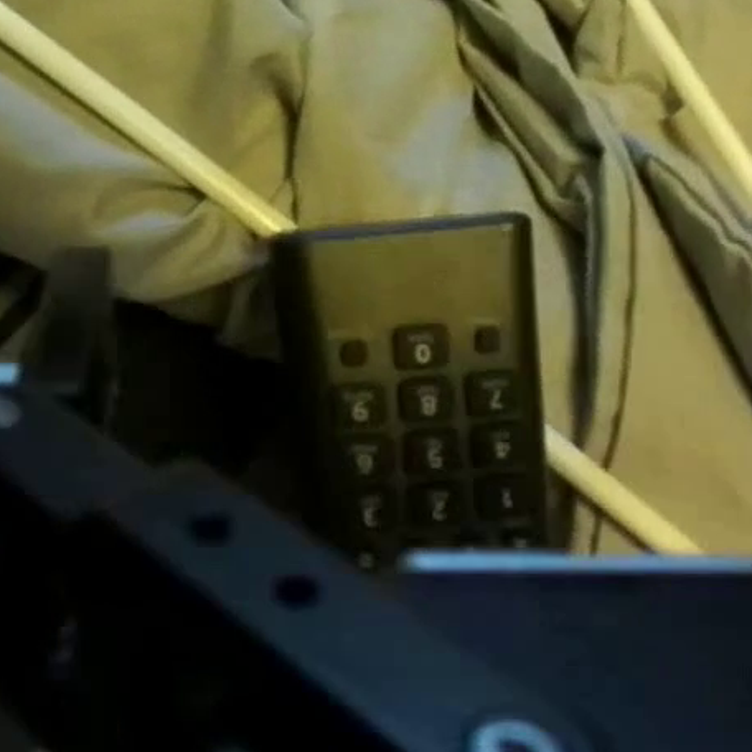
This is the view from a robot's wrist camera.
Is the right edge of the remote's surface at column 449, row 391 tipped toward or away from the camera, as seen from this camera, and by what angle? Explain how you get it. Normal (right, down, forward): x=0.18, y=0.07, z=-0.98
Result: Away by 14°
